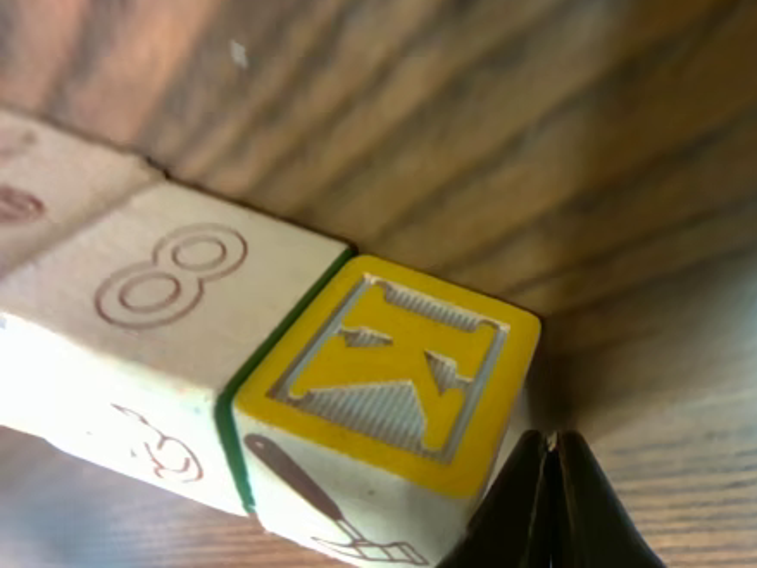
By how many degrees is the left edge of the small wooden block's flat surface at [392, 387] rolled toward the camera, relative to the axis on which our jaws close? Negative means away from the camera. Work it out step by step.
Normal (right, down, forward): [0.00, -0.63, -0.78]
Line between the fingertips: [0.96, 0.01, -0.29]
Result: 13
